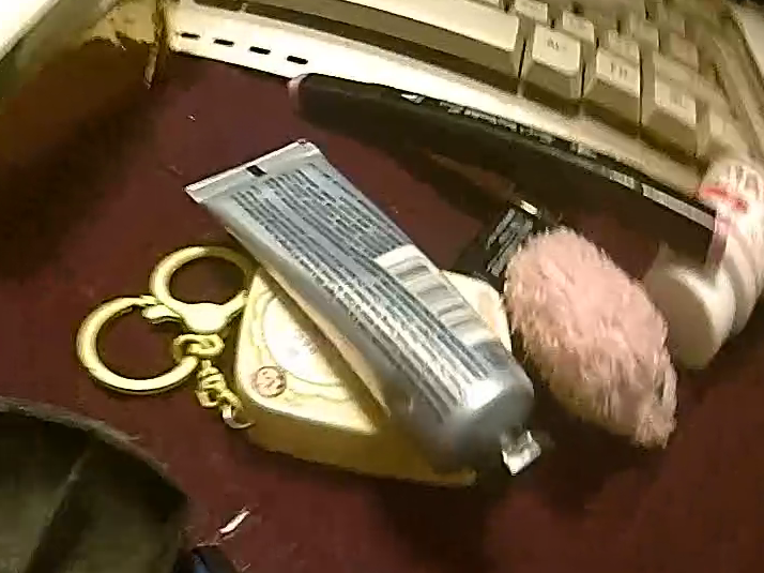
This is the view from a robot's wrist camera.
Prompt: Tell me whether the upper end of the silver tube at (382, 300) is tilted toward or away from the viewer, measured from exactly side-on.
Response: away

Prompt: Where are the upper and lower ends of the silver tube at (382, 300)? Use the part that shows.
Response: (223, 144) and (519, 473)

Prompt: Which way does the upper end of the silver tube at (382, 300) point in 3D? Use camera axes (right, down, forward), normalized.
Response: [-0.56, -0.55, 0.62]

